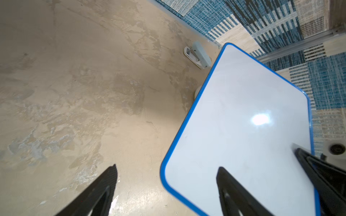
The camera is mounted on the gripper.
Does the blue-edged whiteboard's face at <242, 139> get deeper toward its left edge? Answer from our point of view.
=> nope
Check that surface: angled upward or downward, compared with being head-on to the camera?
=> up
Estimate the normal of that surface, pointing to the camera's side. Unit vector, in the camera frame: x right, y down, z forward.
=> [0.32, -0.27, -0.91]
